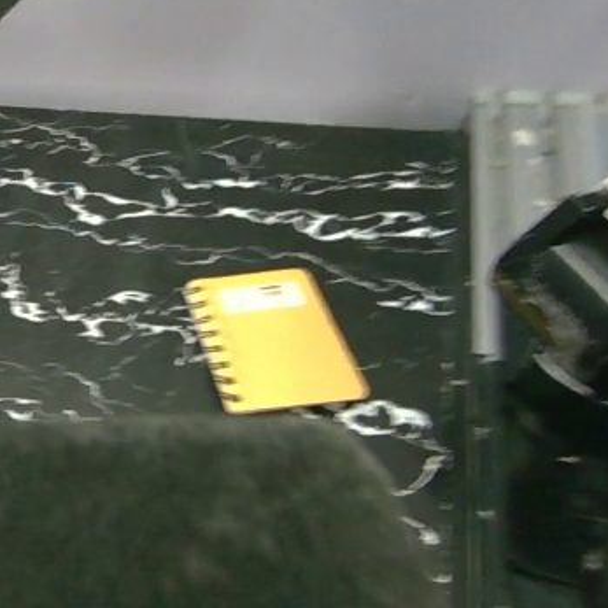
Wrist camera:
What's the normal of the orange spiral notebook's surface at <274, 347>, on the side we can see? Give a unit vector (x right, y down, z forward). (0.12, -0.60, -0.79)
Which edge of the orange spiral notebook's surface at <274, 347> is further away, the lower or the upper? the upper edge
